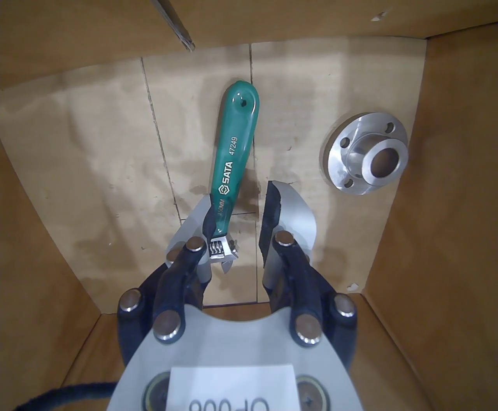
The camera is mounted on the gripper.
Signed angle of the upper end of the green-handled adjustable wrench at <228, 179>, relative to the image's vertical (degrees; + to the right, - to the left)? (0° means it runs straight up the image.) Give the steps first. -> Ends: upper <241, 80>; lower <216, 271>
Result: 7
